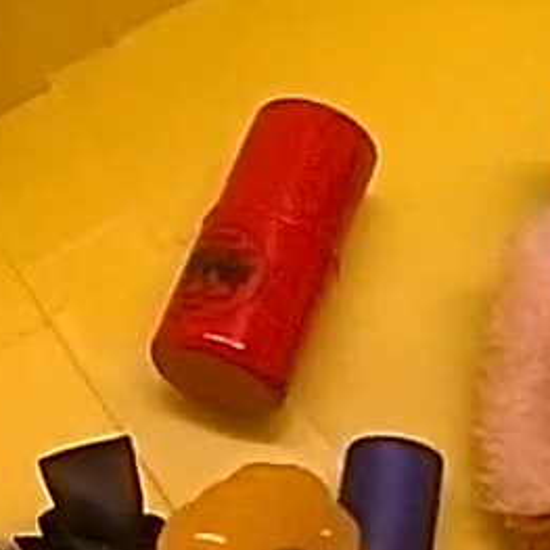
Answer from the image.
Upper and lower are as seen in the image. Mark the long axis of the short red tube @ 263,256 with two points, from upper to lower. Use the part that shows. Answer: 325,104 and 201,408
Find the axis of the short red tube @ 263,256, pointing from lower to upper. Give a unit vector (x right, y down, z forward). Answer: x=0.33, y=-0.83, z=0.44
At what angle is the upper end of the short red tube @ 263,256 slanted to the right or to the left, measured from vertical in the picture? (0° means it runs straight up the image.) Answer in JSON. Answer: {"direction": "right", "degrees": 22}
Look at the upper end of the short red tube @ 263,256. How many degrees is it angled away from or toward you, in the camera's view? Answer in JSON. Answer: {"direction": "away", "degrees": 27}
